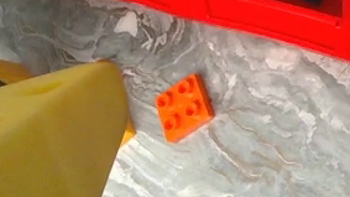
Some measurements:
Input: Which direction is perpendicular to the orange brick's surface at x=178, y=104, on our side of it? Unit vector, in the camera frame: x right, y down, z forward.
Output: (-0.54, -0.13, -0.83)
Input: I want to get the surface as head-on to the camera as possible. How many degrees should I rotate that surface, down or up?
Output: Turn it down by 8°.
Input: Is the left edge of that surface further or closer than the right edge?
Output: Further.
